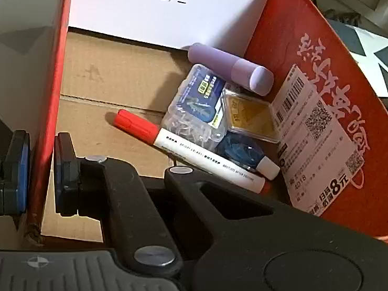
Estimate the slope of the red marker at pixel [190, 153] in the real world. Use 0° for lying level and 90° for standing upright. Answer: 1 deg.
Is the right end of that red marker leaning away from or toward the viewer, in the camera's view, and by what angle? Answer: 5 deg away.
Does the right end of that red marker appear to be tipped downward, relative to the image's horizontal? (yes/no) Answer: Yes.
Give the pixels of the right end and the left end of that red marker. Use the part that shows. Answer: [264, 188] and [115, 116]
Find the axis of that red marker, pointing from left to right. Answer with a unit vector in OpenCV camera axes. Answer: x=0.90, y=0.44, z=0.08
